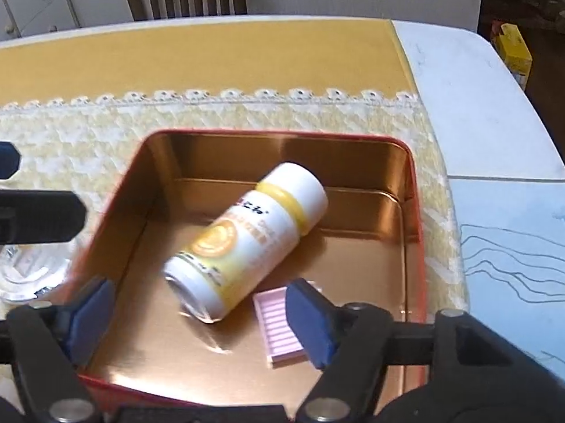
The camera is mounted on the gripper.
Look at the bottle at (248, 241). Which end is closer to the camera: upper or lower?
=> Lower
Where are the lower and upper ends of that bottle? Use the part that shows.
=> (183, 305) and (313, 174)
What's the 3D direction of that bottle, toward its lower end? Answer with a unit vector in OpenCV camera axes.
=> (-0.61, 0.63, -0.48)
